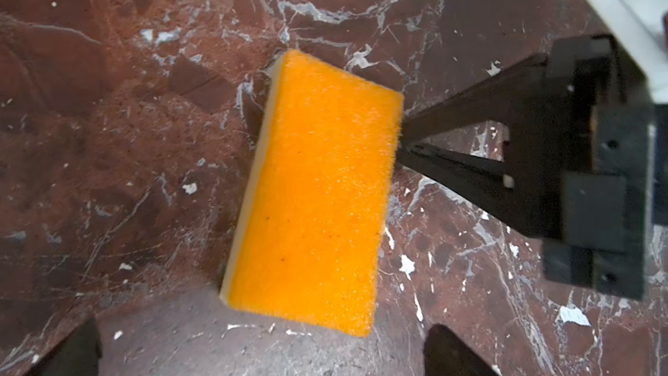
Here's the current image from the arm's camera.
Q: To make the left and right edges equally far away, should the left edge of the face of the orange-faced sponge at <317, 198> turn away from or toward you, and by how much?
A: turn it 25 degrees away from me
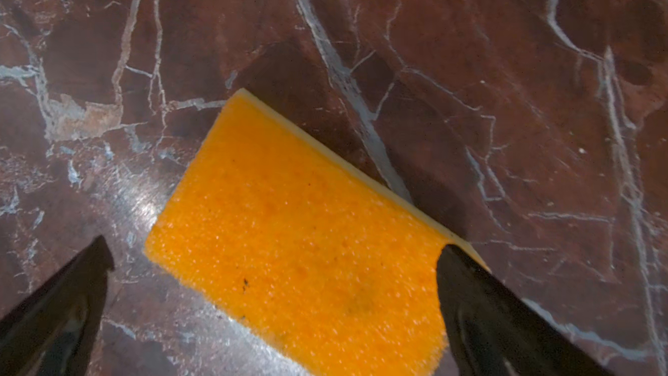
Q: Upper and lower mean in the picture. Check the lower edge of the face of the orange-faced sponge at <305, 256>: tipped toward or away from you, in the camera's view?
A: away
